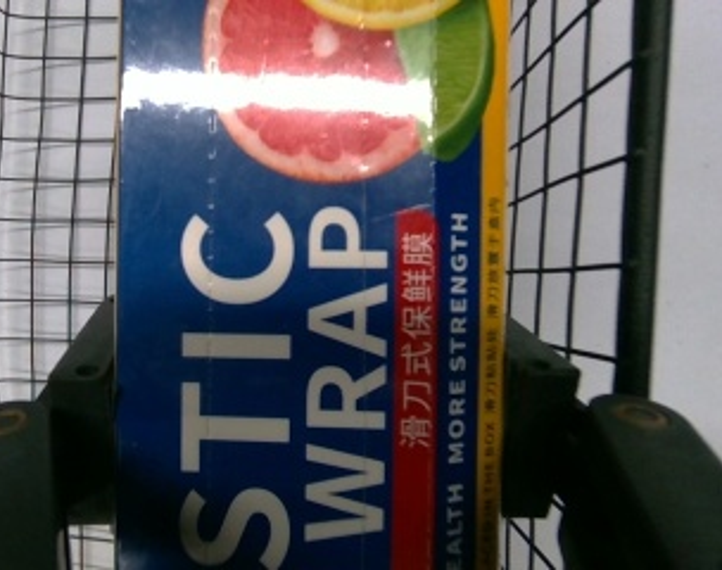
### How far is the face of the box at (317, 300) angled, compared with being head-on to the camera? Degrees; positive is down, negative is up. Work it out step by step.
Normal (right, down, forward): x=0.18, y=0.02, z=-0.98
Result: 3

